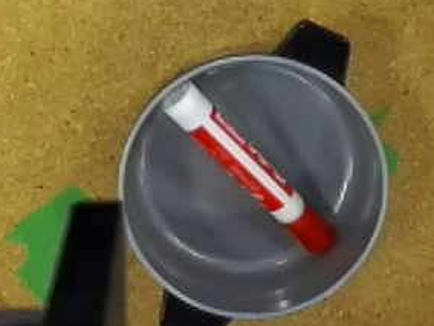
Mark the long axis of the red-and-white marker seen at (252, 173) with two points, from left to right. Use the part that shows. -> (177, 98) and (328, 249)
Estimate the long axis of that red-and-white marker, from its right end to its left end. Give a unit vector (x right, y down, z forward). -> [-0.63, -0.62, -0.46]
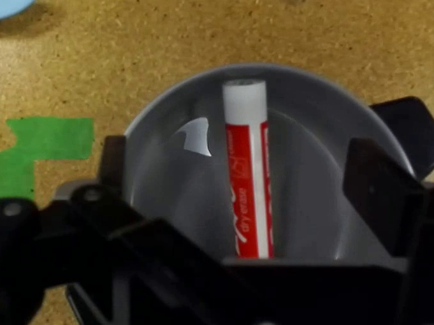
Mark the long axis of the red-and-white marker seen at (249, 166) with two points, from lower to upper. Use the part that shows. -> (255, 257) and (243, 79)
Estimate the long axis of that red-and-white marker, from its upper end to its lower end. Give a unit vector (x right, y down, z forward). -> [0.06, 0.98, 0.18]
